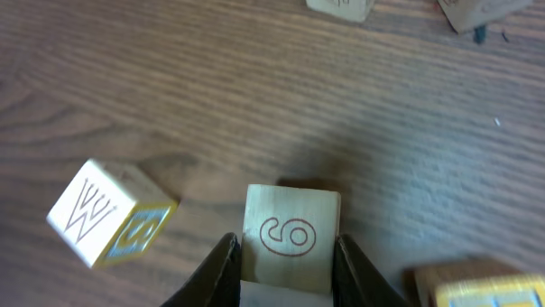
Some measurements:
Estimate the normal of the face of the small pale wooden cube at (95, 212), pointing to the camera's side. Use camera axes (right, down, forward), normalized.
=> x=-0.27, y=-0.17, z=-0.95
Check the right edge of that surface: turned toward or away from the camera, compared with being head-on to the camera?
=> Toward
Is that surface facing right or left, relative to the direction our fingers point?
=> Left
